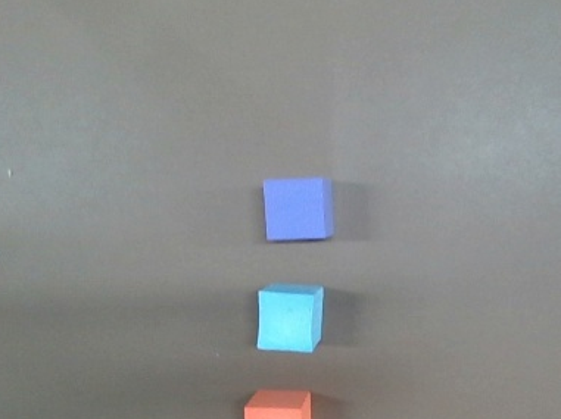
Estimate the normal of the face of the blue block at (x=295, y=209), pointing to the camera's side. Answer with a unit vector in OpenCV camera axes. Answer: (-0.25, 0.02, -0.97)
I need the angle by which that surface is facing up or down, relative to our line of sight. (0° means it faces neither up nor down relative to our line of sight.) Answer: 1° down
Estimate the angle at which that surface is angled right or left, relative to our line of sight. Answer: 13° left
